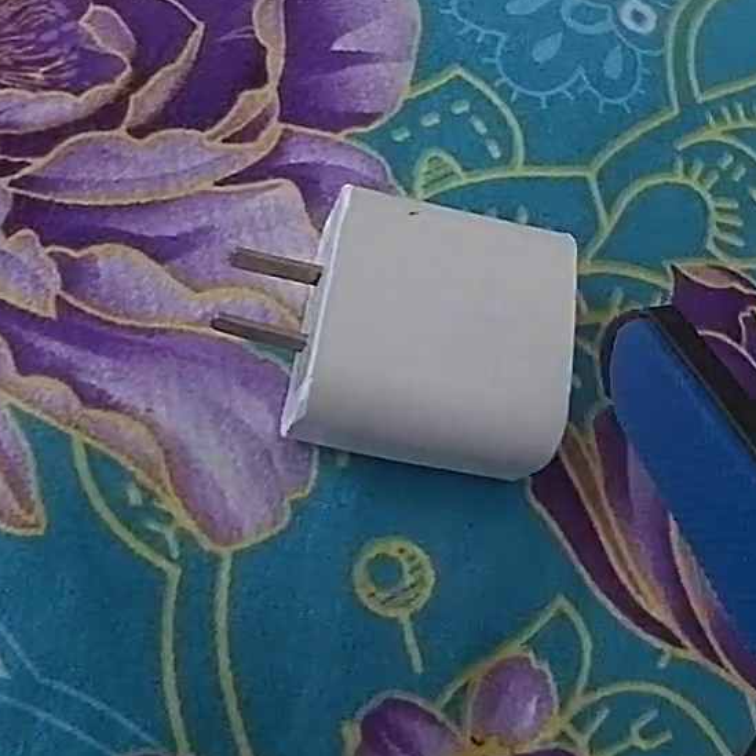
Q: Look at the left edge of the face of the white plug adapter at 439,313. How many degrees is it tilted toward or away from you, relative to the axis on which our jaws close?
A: 1° toward me
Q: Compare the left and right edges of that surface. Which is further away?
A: The right edge
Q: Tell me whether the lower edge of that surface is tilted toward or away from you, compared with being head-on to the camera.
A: Toward me
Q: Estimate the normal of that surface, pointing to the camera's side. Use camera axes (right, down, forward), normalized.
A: [0.15, -0.29, -0.94]
